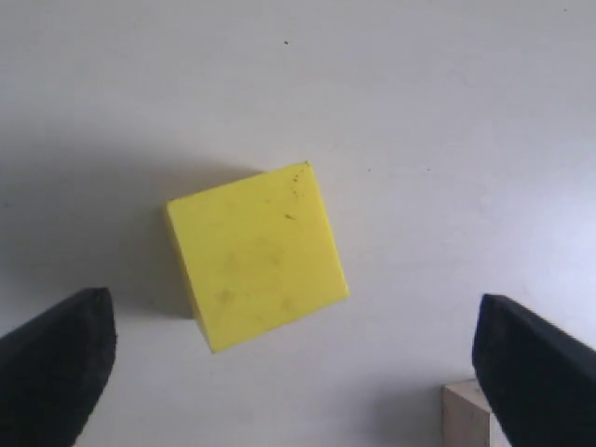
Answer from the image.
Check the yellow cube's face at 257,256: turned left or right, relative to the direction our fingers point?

Right

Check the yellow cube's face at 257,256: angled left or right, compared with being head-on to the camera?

Right

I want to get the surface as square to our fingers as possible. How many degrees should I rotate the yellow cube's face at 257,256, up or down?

Turn it 23° down

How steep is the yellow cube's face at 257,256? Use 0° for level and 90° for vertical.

1°

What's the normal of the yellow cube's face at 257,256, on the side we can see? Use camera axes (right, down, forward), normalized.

(0.32, 0.00, -0.95)

